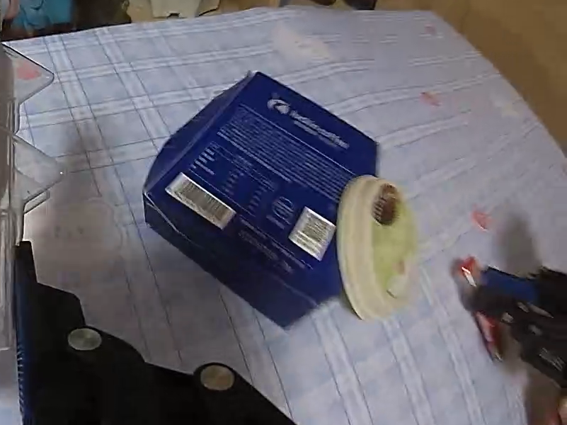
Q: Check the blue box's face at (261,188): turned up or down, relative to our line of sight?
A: up
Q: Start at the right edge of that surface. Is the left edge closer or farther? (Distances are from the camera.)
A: closer
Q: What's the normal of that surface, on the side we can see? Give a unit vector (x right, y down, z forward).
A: (0.38, -0.54, -0.75)
